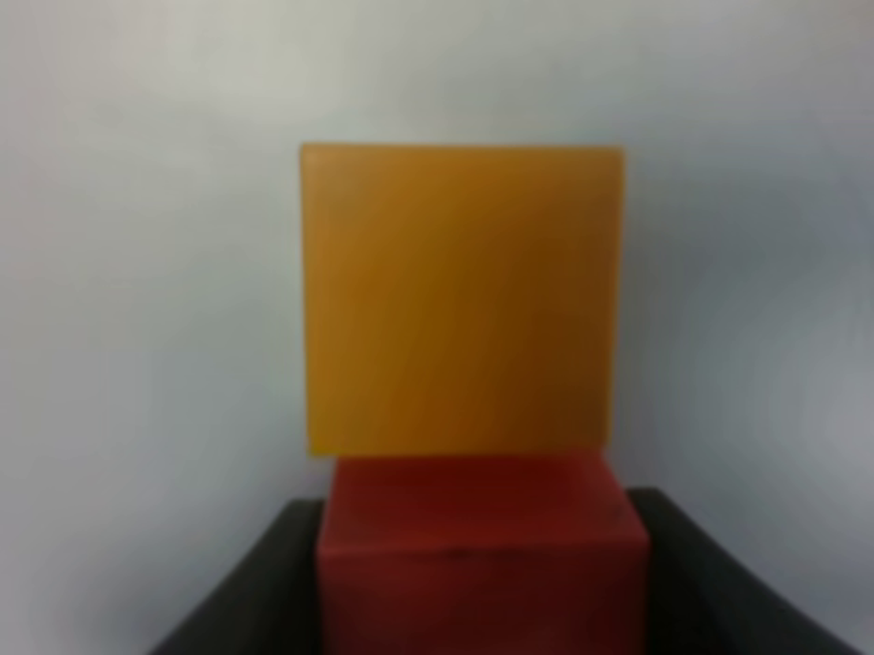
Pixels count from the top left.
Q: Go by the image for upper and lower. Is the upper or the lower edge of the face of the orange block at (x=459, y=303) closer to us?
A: The upper edge
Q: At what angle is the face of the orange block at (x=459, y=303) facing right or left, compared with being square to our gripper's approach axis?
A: 3 deg right
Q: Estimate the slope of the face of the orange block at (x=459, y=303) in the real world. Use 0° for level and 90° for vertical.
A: 1 deg
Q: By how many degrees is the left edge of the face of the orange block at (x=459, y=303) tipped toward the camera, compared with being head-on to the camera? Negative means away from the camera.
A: 6
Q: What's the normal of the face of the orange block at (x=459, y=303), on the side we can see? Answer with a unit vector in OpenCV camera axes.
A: x=0.08, y=0.21, z=-0.98
